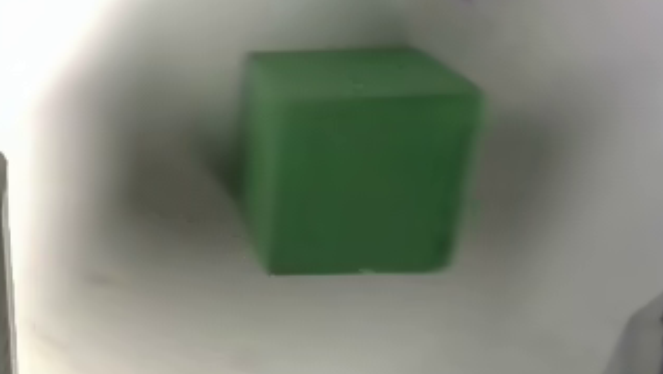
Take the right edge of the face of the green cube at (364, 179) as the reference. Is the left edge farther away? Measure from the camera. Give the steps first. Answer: Normal (right, down, forward): [0.25, 0.37, -0.90]
Result: no
